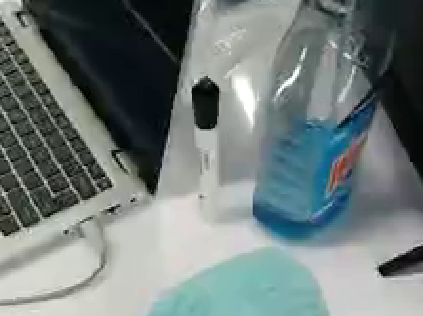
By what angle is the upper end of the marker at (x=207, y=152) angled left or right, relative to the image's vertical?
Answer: Left by 2 deg.
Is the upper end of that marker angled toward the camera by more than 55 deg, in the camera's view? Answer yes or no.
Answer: No.
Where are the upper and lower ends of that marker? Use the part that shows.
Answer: (x=205, y=77) and (x=209, y=219)
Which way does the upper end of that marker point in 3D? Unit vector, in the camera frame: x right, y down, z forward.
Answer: x=-0.02, y=-0.77, z=-0.64
